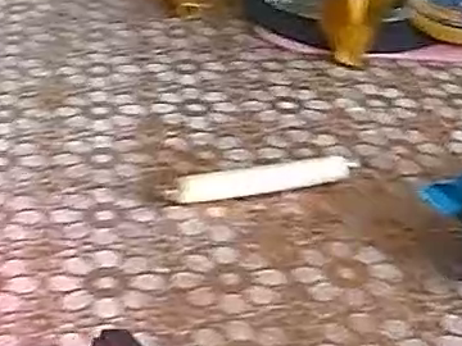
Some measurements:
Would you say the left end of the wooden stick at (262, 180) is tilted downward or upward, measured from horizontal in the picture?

Down

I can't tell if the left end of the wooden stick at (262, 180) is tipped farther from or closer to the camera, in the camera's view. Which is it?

Closer

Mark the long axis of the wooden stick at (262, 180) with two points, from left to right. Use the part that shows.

(172, 193) and (352, 167)

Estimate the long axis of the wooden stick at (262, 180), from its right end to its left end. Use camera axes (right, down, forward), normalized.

x=-0.94, y=0.13, z=-0.31

